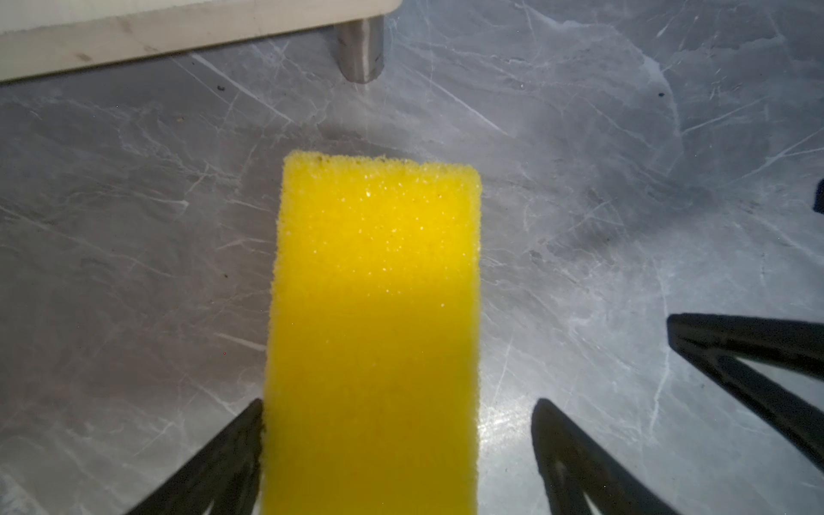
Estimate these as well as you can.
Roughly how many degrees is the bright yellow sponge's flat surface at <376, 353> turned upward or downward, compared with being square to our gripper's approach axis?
32° upward

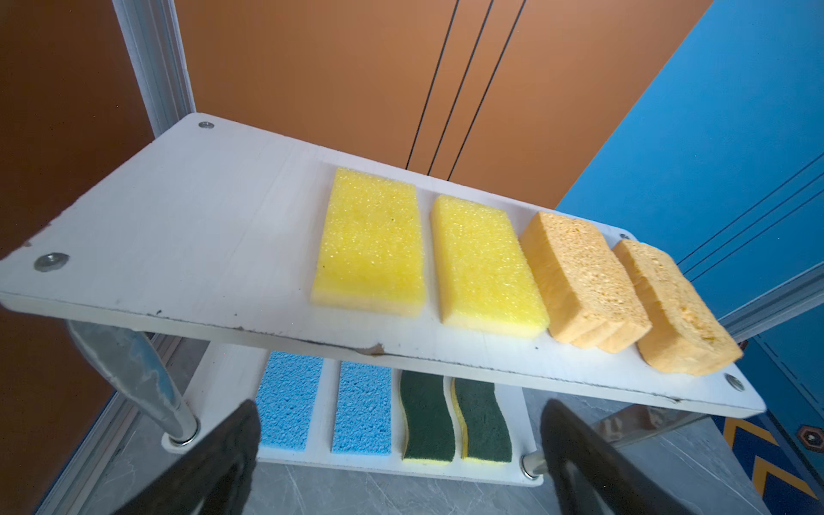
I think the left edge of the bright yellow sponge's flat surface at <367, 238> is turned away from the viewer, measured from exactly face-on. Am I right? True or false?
false

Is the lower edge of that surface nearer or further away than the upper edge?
nearer

